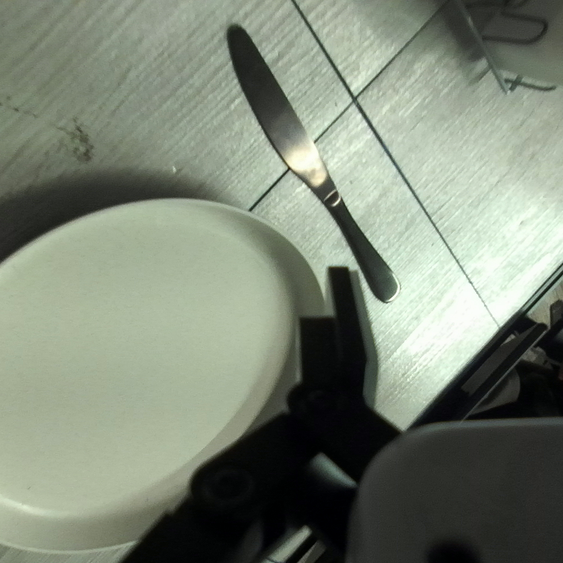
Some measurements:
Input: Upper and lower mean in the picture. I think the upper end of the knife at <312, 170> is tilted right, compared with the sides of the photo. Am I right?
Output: no
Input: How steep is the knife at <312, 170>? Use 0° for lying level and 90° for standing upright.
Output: 0°
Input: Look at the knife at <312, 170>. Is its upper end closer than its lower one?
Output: yes
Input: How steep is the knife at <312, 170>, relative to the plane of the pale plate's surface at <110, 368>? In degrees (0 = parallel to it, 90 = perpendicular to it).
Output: 1°
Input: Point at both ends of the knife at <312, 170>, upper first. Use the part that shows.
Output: <223, 32> and <394, 298>
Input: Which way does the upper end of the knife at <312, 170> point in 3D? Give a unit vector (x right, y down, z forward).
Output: (-0.49, -0.59, -0.64)
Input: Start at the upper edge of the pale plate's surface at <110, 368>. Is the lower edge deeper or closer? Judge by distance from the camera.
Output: deeper
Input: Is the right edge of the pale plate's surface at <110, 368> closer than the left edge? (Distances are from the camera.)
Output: no
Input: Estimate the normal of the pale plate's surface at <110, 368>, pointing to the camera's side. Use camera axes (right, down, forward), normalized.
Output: (0.50, 0.43, -0.75)
